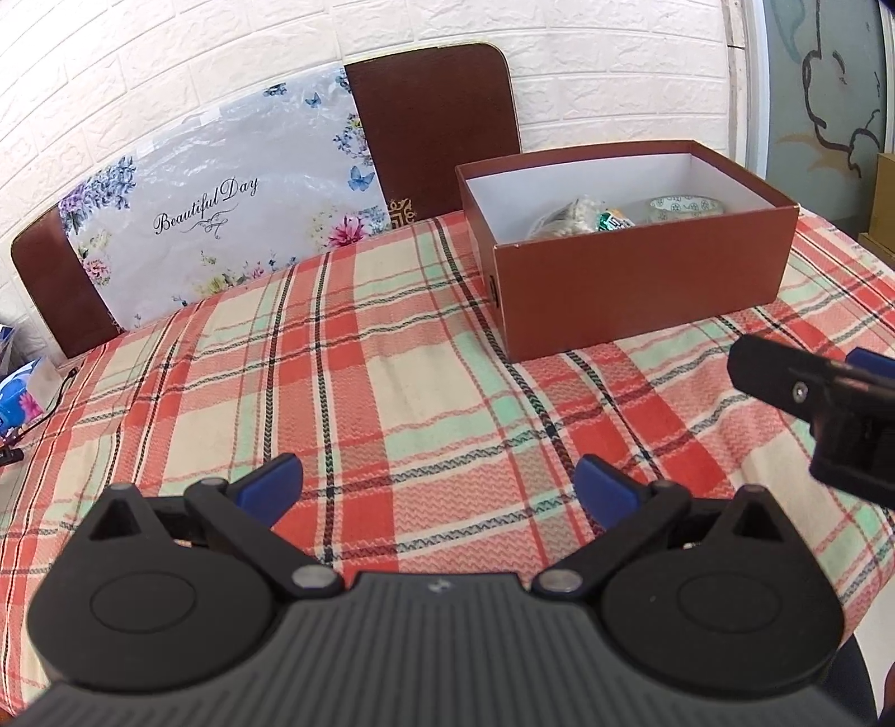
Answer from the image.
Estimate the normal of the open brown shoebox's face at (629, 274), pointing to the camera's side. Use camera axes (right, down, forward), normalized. [0.12, 0.71, -0.70]
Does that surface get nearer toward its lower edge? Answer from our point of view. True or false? false
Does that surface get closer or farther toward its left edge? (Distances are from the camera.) closer
